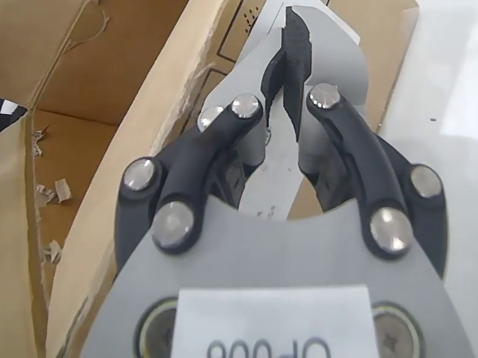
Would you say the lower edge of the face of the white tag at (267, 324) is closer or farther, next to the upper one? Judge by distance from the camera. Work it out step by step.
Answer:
Normal (right, down, forward): (-0.10, -0.54, -0.84)
Result: closer
